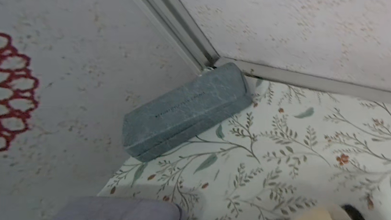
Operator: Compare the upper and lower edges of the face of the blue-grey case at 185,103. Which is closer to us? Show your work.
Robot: Normal (right, down, forward): [-0.51, -0.51, -0.69]
Result: the lower edge
